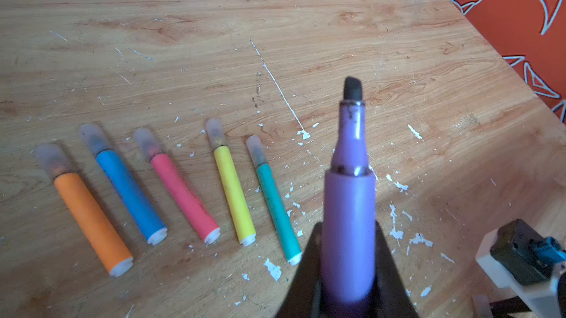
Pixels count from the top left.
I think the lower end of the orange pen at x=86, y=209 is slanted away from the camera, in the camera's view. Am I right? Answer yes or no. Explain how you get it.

Ends: lower x=123, y=273; upper x=48, y=142
Axis, upper to lower (right, down, forward): [0.66, 0.71, -0.24]
Result: No.

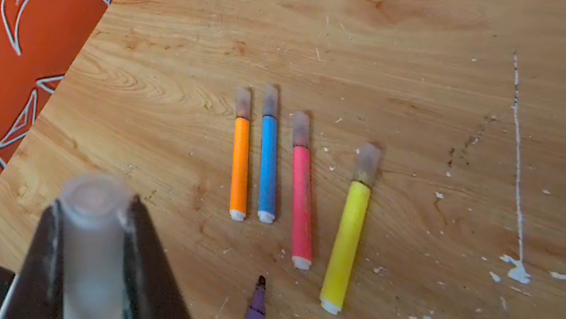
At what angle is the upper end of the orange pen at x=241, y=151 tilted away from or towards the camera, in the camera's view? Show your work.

Ends: upper x=244, y=87; lower x=237, y=220
Axis, lower to upper (right, down, forward): [0.05, -0.90, 0.43]
Result: Away by 26 degrees.

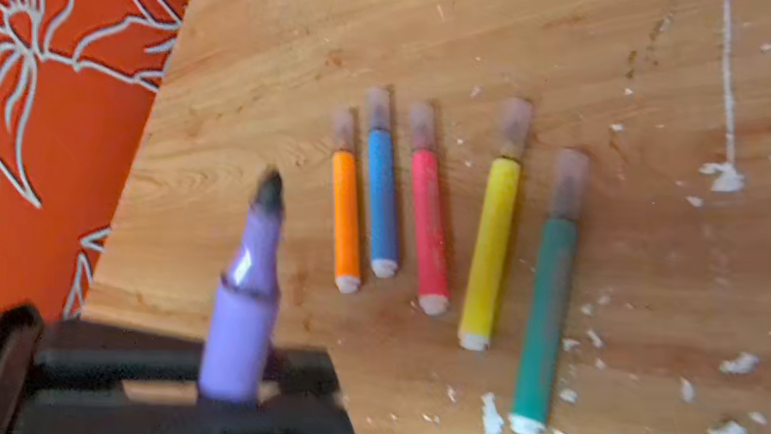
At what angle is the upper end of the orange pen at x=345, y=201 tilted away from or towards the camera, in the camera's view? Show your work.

Ends: upper x=343, y=108; lower x=348, y=293
Axis, lower to upper (right, down, forward): [-0.06, -0.83, 0.56]
Result: Away by 36 degrees.

